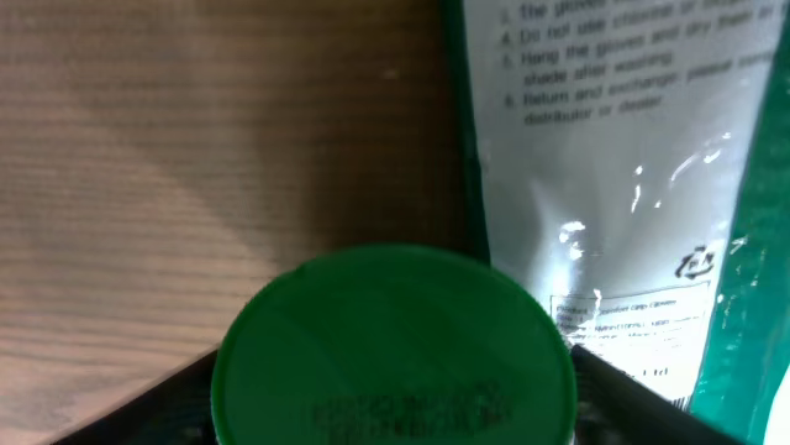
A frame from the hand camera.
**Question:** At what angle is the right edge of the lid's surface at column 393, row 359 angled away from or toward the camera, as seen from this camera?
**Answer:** 2° away from the camera

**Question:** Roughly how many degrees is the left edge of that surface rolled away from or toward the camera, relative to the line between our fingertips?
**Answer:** 2° toward the camera

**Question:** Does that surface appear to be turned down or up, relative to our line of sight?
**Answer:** up

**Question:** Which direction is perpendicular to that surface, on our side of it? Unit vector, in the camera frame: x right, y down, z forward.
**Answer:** (0.03, -0.59, -0.81)

